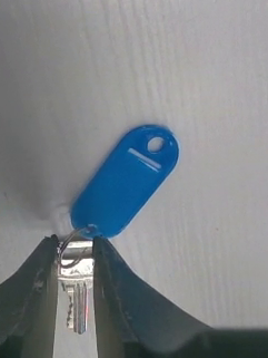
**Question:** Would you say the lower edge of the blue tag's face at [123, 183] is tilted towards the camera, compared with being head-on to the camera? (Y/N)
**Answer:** N

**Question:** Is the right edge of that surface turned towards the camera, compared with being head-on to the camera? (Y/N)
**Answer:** N

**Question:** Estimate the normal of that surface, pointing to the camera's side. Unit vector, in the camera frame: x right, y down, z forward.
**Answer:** x=0.22, y=0.48, z=-0.85

